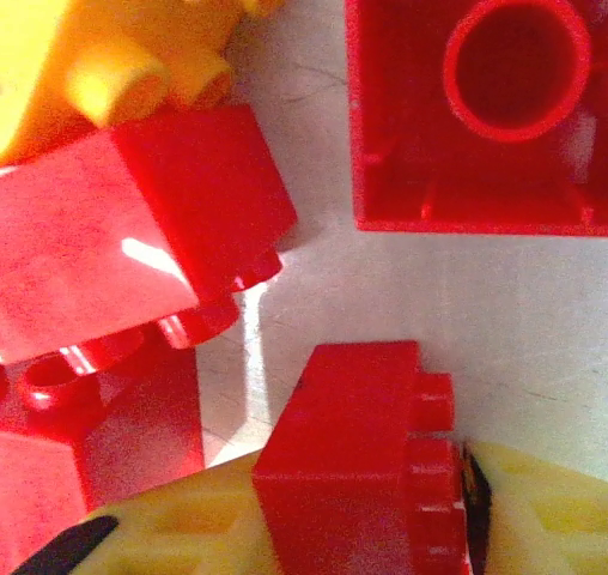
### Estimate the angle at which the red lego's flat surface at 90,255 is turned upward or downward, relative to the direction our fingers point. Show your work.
Normal (right, down, forward): [-0.27, 0.40, -0.87]
Fingers: [0.14, -0.44, 0.89]
Result: 2 degrees upward

